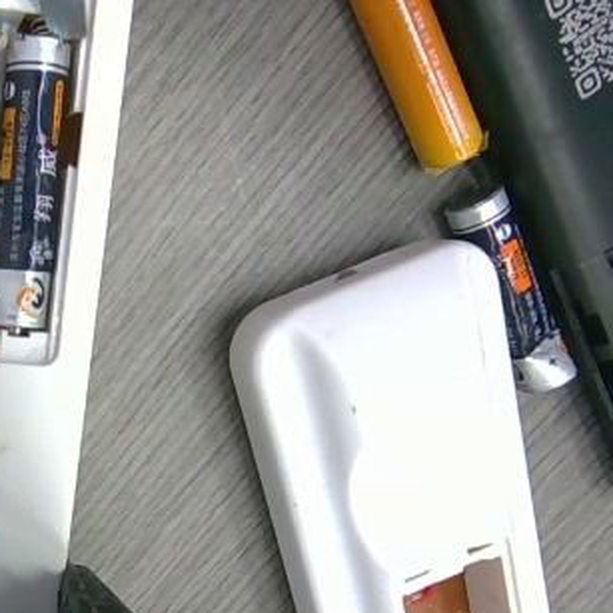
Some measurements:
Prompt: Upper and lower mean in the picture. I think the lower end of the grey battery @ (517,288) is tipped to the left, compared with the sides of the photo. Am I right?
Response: no

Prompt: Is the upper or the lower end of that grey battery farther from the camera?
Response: the lower end

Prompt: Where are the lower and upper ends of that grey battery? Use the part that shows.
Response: (557,387) and (477,190)

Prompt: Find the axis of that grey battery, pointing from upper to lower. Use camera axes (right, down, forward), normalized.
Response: x=0.43, y=0.82, z=0.38

